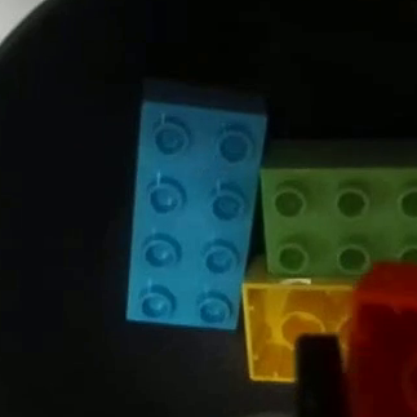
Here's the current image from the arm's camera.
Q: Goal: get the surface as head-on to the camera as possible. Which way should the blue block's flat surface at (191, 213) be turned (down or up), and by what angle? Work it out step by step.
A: Normal (right, down, forward): [-0.10, 0.33, -0.94]
Result: turn it up by 20 degrees
